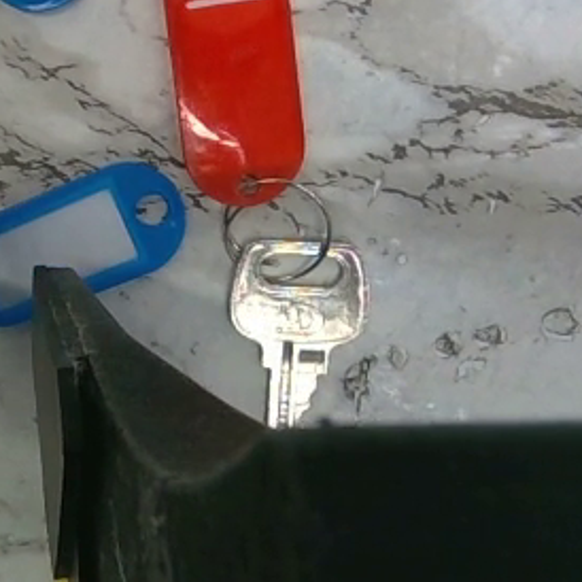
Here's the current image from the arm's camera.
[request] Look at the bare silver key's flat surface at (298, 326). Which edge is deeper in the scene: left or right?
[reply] Right.
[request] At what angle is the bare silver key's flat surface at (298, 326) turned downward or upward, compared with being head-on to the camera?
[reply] Down by 19°.
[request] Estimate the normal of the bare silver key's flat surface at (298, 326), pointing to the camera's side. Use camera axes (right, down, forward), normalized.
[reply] x=0.13, y=0.29, z=-0.95
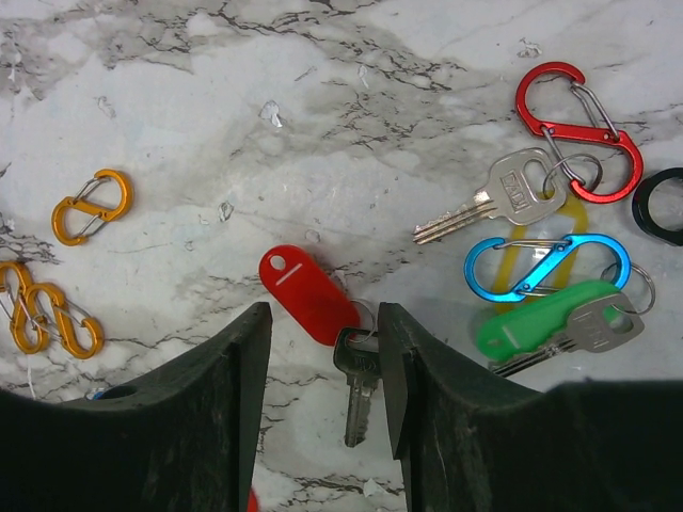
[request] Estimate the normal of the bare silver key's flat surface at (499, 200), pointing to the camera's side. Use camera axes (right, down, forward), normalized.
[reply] x=-0.40, y=0.02, z=-0.92
